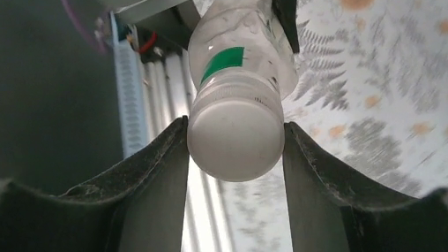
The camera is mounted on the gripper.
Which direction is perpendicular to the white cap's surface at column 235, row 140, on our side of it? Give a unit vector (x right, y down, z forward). x=-0.06, y=0.42, z=-0.91
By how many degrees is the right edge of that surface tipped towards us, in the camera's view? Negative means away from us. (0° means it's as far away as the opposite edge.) 2
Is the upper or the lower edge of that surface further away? the lower edge
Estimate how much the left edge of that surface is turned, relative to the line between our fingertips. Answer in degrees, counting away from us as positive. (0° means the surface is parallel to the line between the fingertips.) 0
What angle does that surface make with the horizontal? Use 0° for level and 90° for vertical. 40 deg
